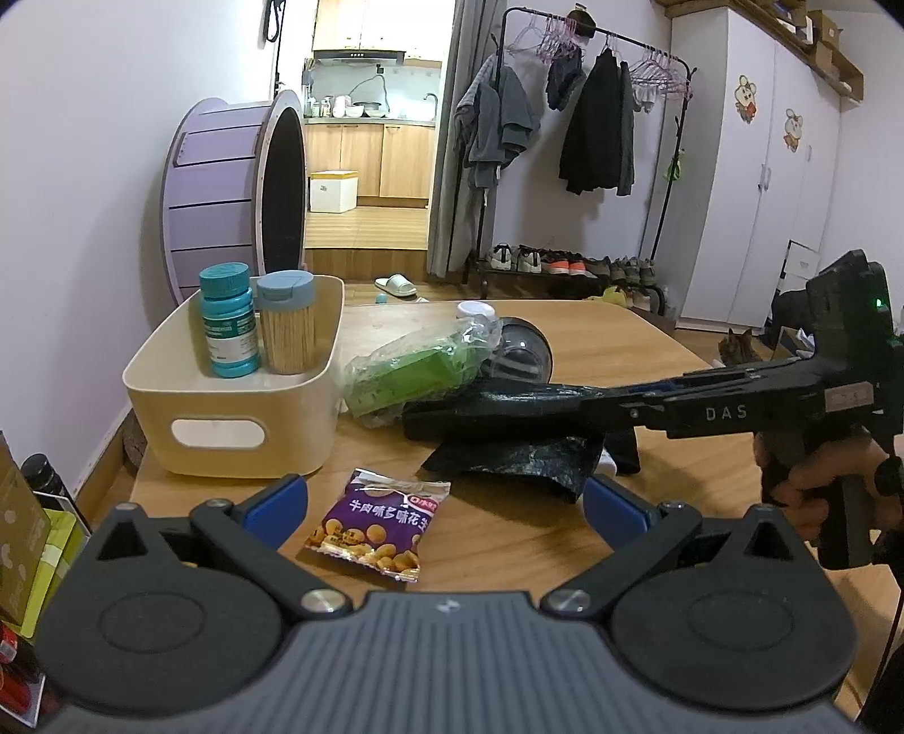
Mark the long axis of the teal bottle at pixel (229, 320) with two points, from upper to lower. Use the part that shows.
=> (225, 263) and (235, 378)
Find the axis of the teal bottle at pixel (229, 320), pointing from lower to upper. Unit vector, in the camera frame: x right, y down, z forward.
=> x=0.11, y=-0.90, z=-0.42
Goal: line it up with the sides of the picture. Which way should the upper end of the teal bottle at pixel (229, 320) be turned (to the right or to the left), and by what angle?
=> Turn it 5° to the right.
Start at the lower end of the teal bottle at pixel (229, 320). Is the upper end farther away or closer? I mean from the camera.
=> Closer.
